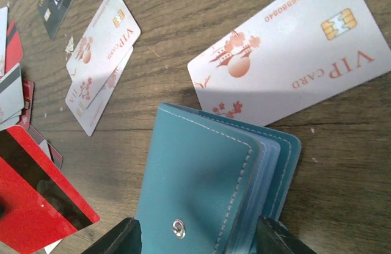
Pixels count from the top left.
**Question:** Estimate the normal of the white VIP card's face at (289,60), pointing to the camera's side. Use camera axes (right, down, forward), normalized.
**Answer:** x=-0.56, y=-0.05, z=-0.83

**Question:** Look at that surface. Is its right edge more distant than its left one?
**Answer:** no

